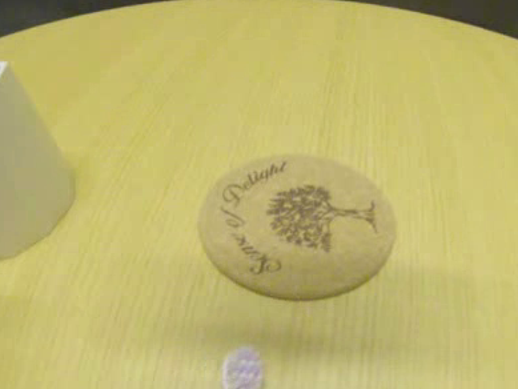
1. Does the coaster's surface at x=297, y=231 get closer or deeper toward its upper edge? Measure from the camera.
deeper
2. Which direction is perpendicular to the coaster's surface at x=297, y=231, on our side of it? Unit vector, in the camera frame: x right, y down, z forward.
[-0.04, -0.70, -0.72]
